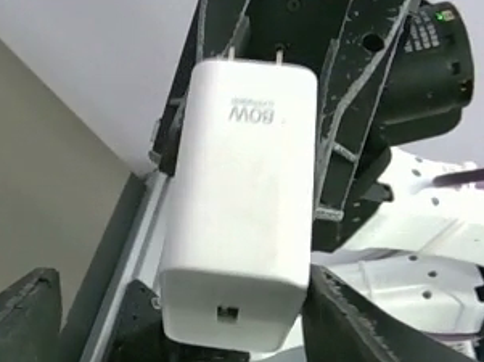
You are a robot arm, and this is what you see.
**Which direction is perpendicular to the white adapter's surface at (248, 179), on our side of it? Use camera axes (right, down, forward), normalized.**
(0.08, -0.48, -0.87)

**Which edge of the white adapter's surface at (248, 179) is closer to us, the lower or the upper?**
lower

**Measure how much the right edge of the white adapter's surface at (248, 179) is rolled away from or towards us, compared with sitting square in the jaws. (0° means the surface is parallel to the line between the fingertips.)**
0 degrees

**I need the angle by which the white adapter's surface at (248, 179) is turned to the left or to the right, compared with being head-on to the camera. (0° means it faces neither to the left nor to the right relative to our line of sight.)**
6 degrees right

